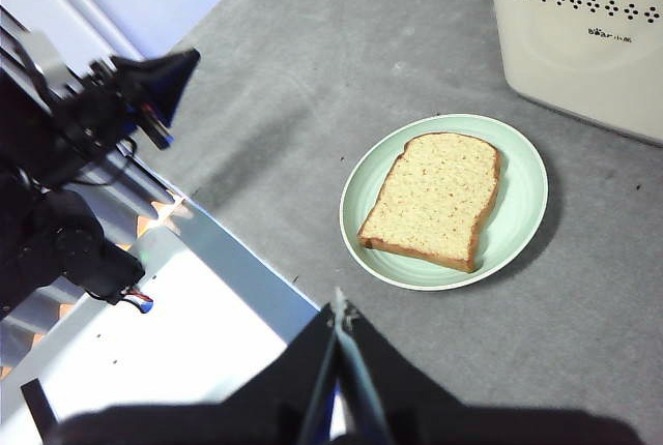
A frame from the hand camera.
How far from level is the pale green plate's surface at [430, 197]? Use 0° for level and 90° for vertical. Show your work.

Normal (right, down, forward): (-0.40, -0.48, -0.78)
Up: (-0.38, -0.48, -0.79)
Result: 1°

